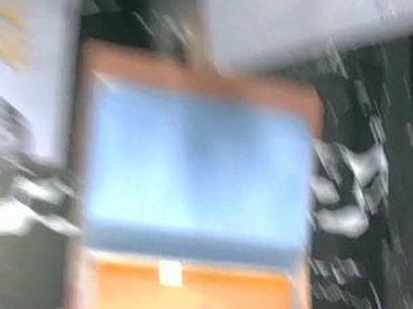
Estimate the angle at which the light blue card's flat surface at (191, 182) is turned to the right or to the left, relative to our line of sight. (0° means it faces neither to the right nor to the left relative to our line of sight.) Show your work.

Normal (right, down, forward): (0.23, -0.26, -0.94)
Result: Right by 12°.

